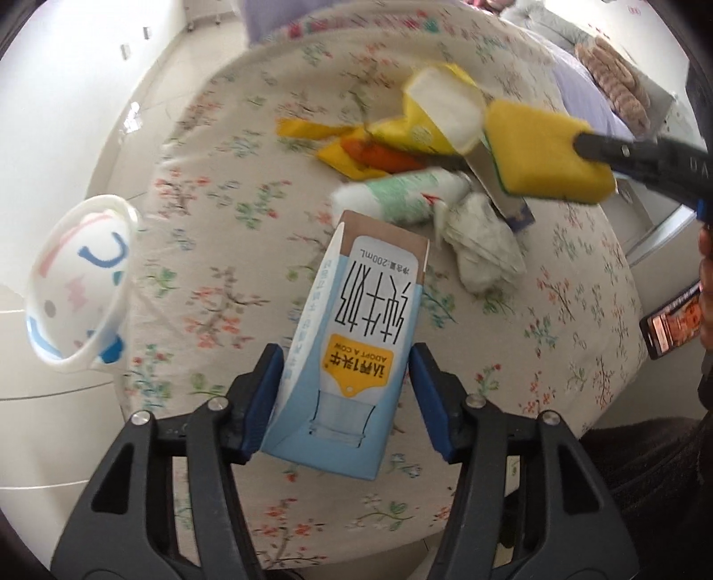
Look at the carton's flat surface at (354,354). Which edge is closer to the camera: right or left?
Left
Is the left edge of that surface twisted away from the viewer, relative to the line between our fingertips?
No
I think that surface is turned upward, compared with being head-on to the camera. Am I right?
Yes
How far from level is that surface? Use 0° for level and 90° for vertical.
4°
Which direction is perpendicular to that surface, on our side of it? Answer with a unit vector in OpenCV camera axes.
(0.22, -0.39, -0.89)
